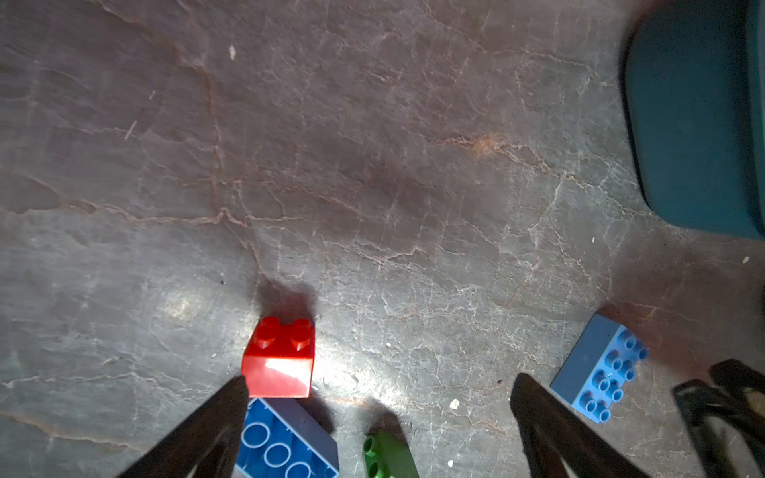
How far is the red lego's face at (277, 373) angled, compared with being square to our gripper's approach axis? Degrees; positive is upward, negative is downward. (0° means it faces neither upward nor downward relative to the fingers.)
20
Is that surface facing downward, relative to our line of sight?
Yes.
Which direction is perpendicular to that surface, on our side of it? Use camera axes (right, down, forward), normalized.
[0.24, 0.12, -0.96]
